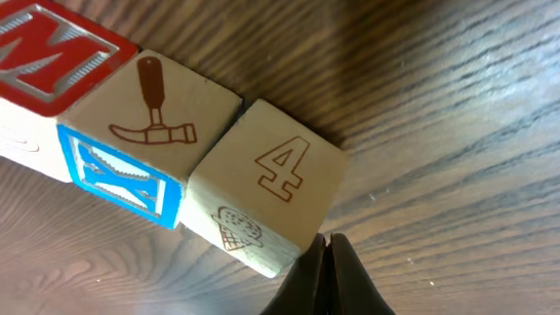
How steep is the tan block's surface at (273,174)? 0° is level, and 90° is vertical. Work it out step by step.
Normal (right, down, forward): [0.20, -0.36, -0.91]
Up: [-0.34, 0.73, -0.60]
Result: 78°.
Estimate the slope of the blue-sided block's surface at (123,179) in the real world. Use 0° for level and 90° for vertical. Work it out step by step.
Normal (right, down, forward): [-0.35, 0.70, -0.63]
Up: [-0.34, 0.73, -0.60]
Result: 3°.
